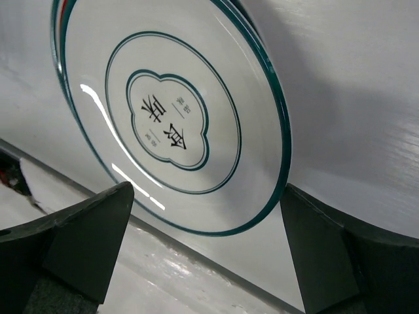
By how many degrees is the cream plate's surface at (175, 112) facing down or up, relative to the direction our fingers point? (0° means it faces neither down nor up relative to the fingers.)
up by 14°
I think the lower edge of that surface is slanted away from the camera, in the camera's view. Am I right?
yes
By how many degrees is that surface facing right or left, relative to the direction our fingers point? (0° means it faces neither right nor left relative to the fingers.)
left by 27°
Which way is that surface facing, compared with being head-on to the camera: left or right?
left
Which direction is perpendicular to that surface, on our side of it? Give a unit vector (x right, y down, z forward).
[-0.46, 0.53, -0.71]
